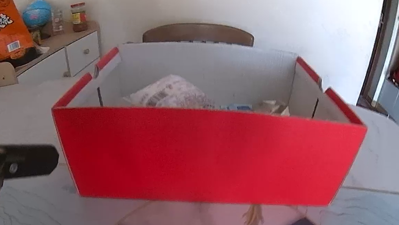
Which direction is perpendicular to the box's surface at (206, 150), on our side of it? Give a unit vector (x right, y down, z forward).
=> [-0.01, 0.52, -0.85]
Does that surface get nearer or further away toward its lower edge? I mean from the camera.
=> further away
